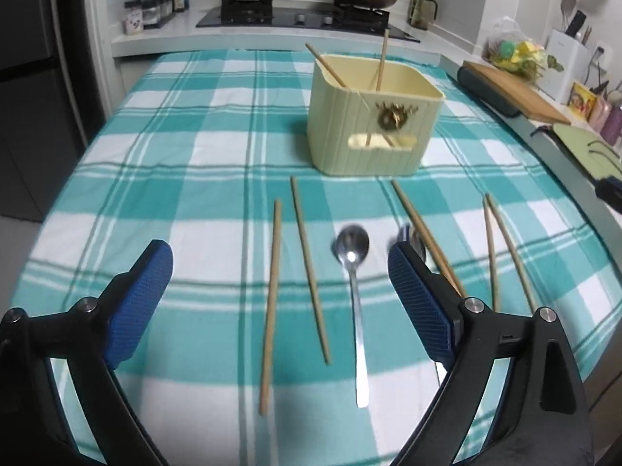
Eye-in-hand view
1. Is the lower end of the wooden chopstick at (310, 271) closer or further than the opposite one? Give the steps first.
Ends: lower (327, 364); upper (291, 176)
Axis, upper to lower (right, down, forward): x=0.17, y=0.78, z=-0.60
Result: closer
